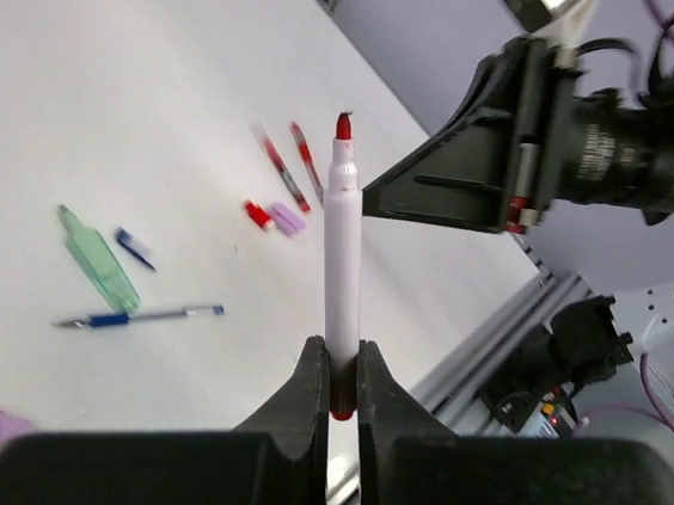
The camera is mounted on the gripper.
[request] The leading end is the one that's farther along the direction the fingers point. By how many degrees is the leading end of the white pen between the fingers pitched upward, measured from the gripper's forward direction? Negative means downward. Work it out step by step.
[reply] Ends: upper (345, 112); lower (344, 419)
Axis, lower to upper (right, down, forward): [0.00, -0.98, -0.19]
Fingers: [0.03, -0.71, 0.71]
Result: 56
